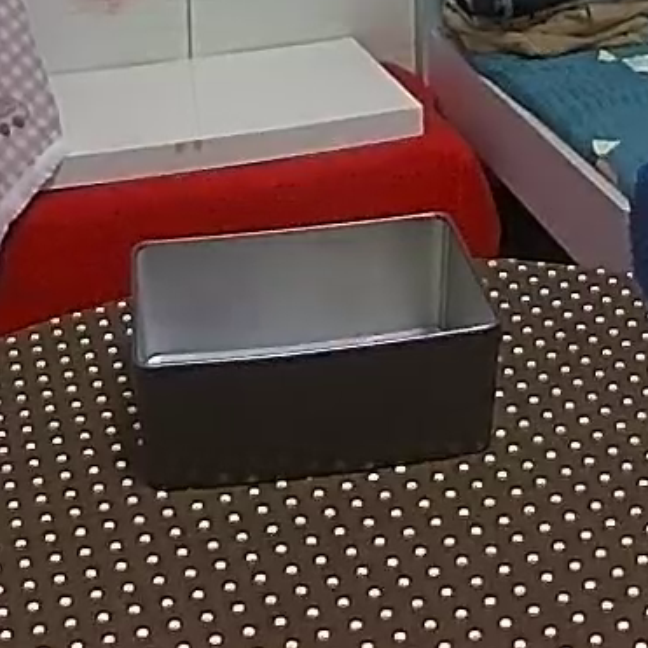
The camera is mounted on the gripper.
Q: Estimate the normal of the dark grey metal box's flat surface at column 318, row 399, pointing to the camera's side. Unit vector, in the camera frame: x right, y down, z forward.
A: (0.16, 0.58, -0.80)
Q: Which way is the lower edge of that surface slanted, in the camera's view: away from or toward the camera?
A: away
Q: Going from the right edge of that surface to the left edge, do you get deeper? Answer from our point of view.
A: no
